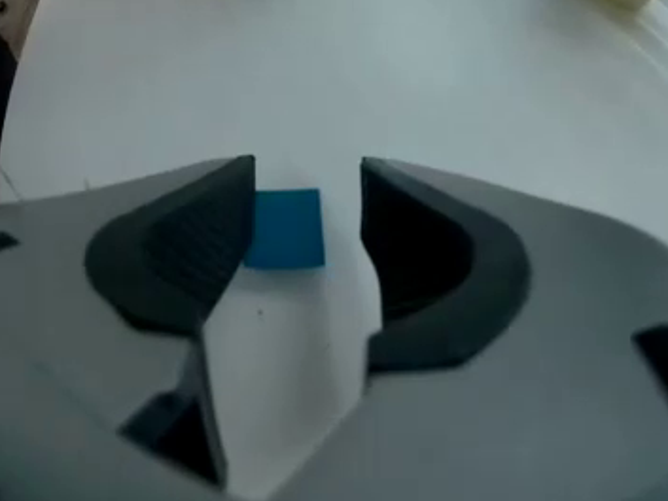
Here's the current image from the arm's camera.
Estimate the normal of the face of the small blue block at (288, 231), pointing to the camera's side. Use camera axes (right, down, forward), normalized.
x=0.00, y=0.01, z=-1.00
